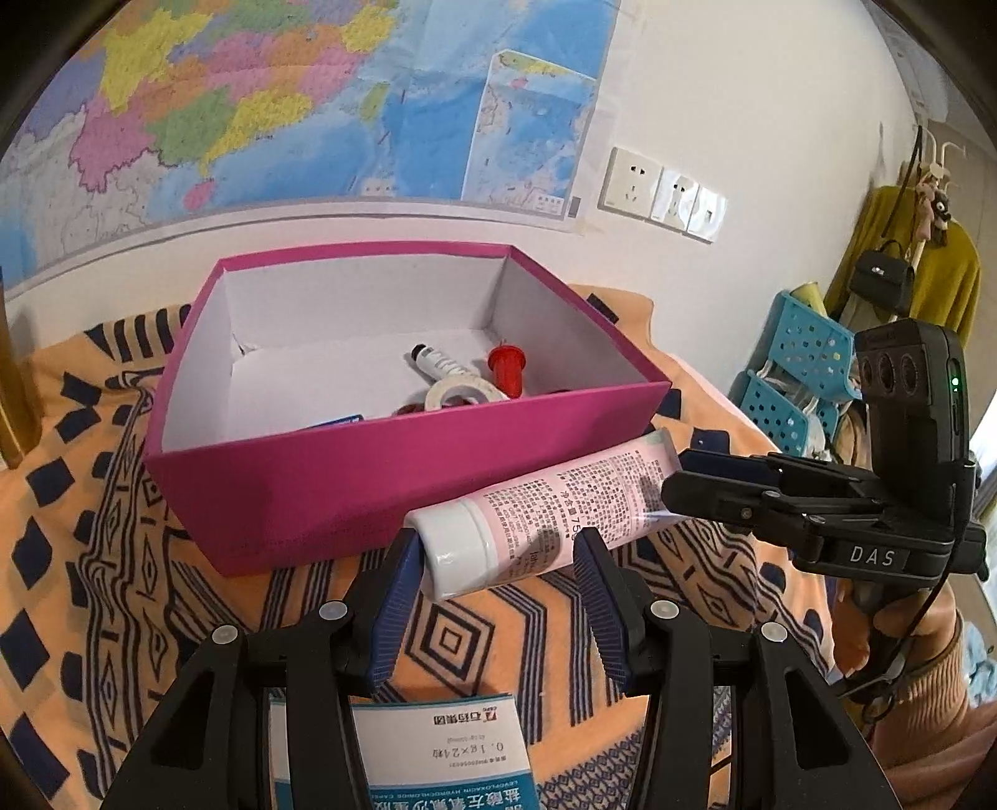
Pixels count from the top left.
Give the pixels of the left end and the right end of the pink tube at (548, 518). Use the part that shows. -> (413, 566) and (680, 462)
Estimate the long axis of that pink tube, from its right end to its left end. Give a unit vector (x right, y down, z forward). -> x=-0.84, y=0.14, z=-0.53
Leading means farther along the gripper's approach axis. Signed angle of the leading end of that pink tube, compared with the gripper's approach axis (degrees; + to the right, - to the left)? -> 58
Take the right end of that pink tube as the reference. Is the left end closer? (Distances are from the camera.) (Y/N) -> Y
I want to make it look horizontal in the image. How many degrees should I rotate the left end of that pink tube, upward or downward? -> turn it 21 degrees up
